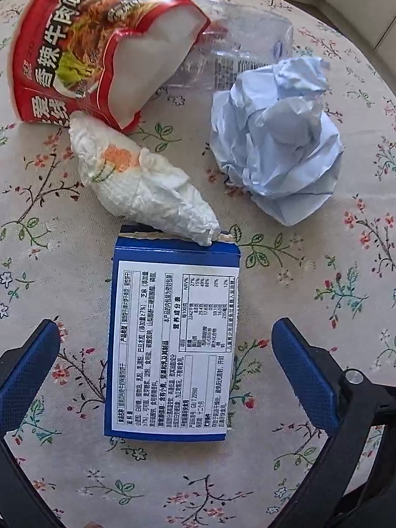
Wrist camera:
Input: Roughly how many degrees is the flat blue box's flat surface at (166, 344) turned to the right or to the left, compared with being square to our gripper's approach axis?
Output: Right by 1°
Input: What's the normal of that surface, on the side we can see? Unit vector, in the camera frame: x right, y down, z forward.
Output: (0.15, -0.15, -0.98)
